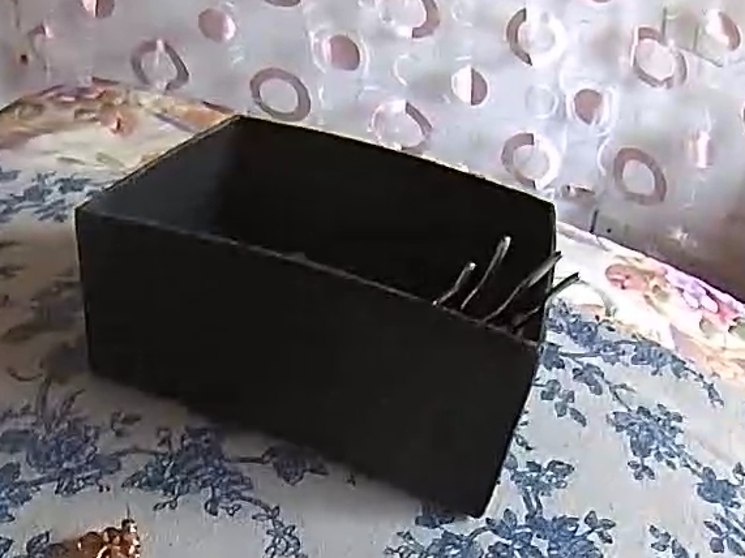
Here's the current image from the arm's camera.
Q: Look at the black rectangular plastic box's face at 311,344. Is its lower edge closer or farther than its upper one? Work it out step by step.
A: Normal (right, down, forward): [-0.24, 0.38, -0.89]
Result: farther
